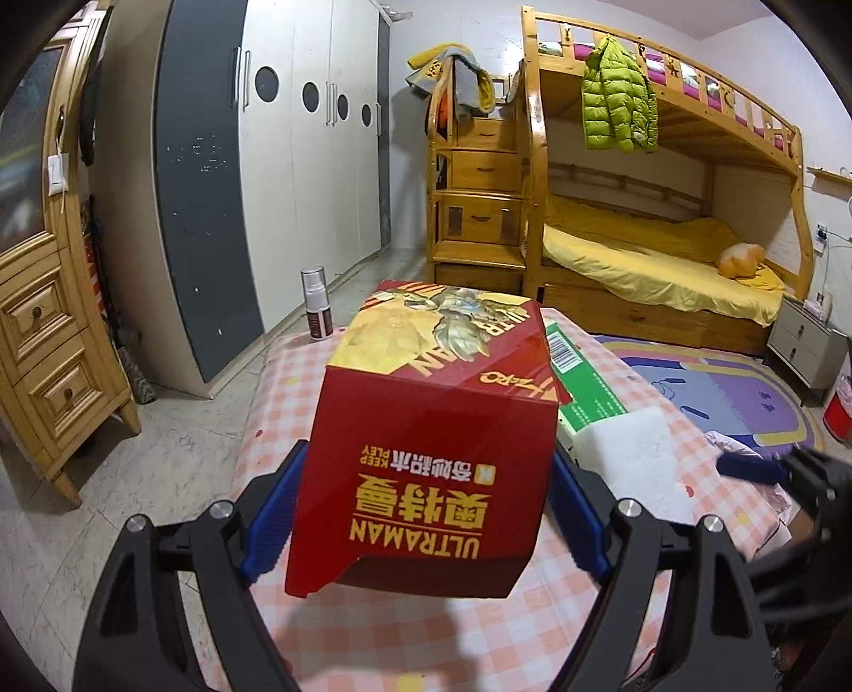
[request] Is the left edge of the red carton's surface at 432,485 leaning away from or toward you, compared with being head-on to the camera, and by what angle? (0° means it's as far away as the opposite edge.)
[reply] 2 deg toward me
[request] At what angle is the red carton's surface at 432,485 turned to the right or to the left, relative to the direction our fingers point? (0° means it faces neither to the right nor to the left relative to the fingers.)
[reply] 0 deg
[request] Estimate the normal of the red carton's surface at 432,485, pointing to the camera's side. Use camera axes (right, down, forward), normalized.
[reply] x=0.02, y=-0.26, z=-0.97
